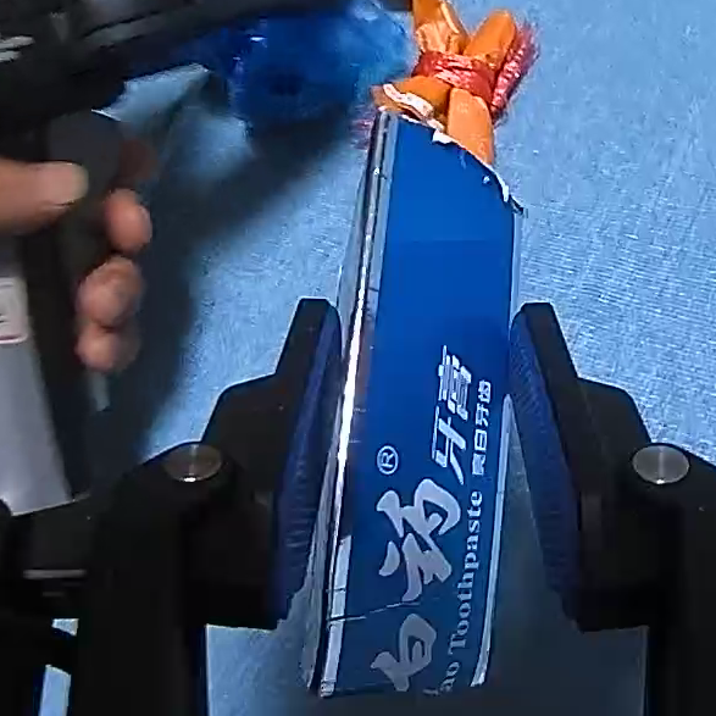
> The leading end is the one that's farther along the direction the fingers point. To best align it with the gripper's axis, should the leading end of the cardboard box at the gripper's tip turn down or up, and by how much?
turn it 50° down
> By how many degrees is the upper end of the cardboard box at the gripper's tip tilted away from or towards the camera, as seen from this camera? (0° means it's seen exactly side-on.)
4° away
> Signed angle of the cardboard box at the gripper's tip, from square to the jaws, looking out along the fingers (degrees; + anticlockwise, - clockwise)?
-5
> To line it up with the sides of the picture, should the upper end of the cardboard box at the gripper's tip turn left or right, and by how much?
turn it 4° left
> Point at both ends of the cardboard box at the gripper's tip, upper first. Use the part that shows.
(x=439, y=117) and (x=403, y=703)
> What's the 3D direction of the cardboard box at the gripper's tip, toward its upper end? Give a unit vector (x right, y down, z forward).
x=0.08, y=-0.99, z=0.12
